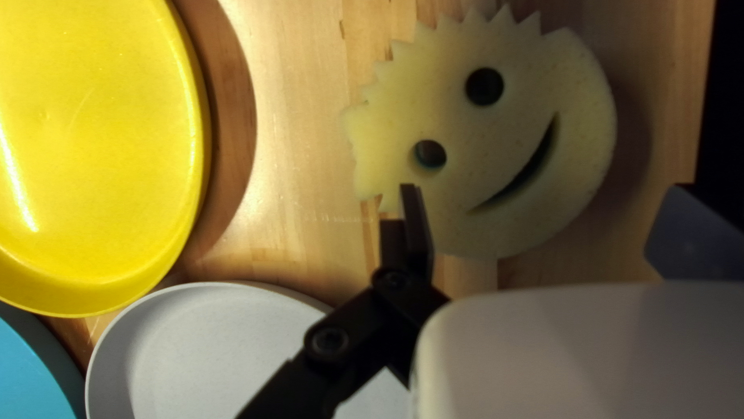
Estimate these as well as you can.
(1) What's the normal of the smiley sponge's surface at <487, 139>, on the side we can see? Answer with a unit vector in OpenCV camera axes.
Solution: (-0.19, 0.25, -0.95)
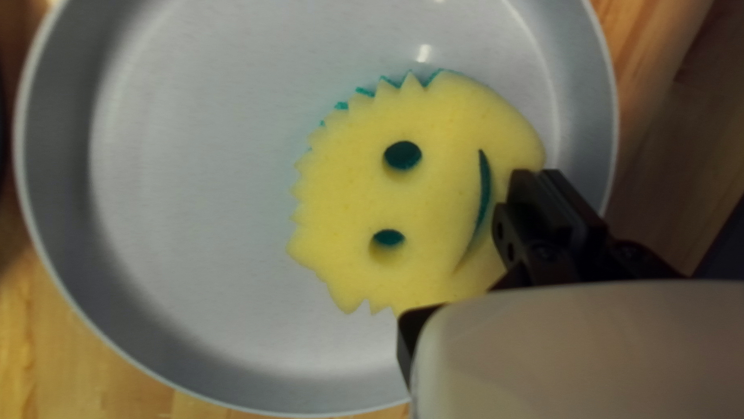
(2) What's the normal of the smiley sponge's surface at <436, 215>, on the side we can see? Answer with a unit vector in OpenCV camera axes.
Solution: (0.02, 0.26, -0.96)
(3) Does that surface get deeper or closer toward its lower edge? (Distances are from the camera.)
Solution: deeper
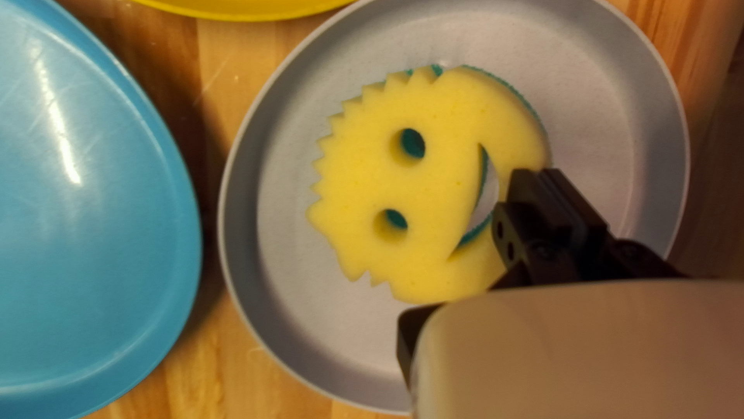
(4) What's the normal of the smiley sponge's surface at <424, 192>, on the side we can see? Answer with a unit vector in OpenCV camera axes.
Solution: (-0.30, 0.26, -0.92)
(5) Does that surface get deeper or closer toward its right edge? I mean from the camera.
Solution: closer
